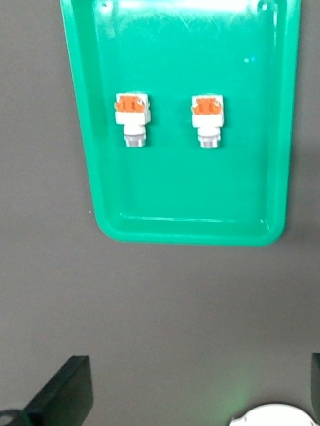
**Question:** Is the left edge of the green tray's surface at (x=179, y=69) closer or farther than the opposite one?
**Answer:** Farther.

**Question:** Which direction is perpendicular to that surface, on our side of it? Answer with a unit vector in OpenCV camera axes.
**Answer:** [-0.24, 0.38, -0.89]

